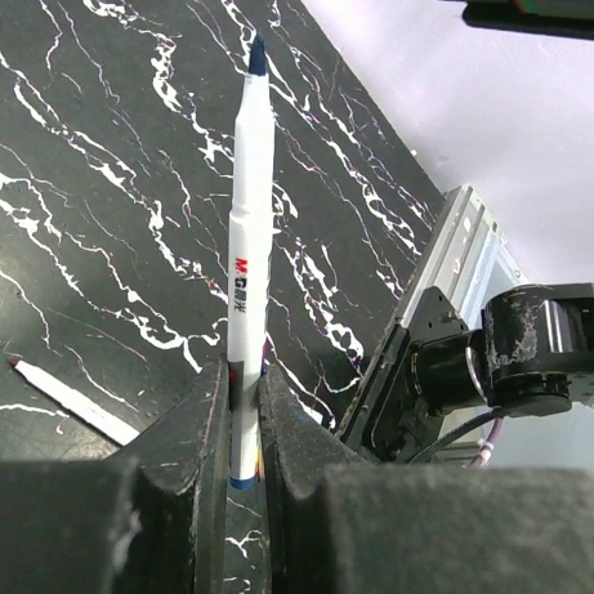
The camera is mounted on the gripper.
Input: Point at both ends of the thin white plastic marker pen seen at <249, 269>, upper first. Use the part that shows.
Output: <258, 35> and <241, 487>
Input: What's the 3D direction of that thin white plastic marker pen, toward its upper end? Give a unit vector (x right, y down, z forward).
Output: x=0.08, y=-0.86, z=-0.51
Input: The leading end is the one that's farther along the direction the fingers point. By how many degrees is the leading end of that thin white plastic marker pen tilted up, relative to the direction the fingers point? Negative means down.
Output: 73
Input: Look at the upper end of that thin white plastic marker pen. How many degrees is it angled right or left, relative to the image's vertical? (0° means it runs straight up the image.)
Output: Right by 2°
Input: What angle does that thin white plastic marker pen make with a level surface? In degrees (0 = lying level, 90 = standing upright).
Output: 41°
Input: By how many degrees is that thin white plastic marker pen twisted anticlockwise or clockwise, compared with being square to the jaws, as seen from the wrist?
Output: Clockwise by 2°
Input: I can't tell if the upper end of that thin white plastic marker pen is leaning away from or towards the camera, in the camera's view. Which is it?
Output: Towards
